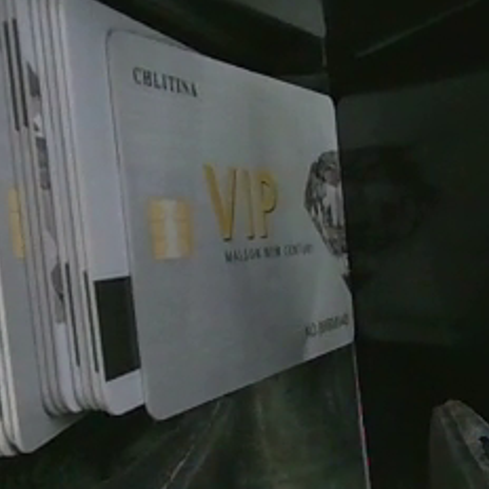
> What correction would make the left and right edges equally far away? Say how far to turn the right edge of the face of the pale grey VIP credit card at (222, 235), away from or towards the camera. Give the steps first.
Normal (right, down, forward): [0.89, -0.09, -0.44]
Result: Turn it towards the camera by 62°
